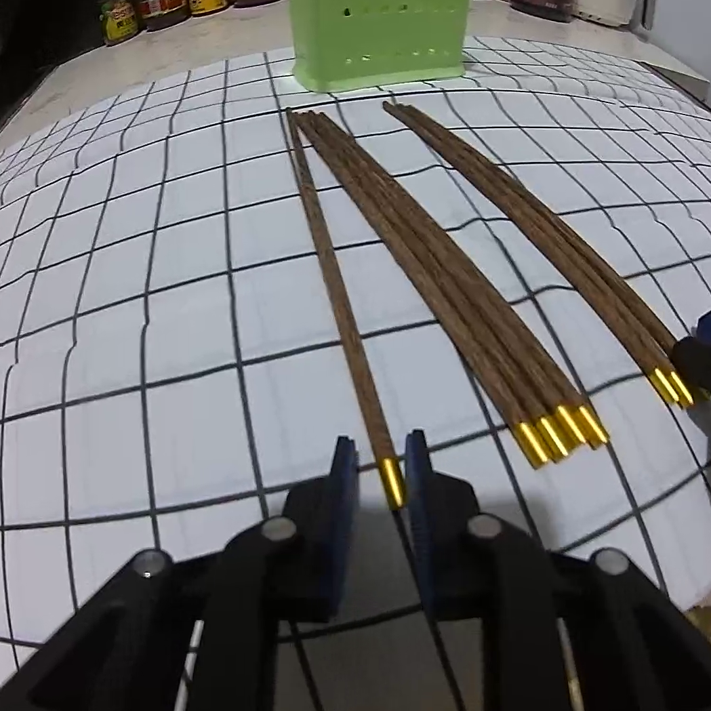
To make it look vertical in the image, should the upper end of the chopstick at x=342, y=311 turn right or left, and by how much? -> Turn it 16 deg right
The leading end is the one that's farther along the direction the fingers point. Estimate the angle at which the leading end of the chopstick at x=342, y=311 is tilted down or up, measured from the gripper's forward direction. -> 43 deg up
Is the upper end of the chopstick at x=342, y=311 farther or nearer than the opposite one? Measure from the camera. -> Farther
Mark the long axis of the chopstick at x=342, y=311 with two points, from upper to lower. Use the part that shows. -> x=287, y=115 and x=401, y=508
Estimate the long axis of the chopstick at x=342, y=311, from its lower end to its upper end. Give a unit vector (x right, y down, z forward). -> (-0.24, -0.83, 0.50)
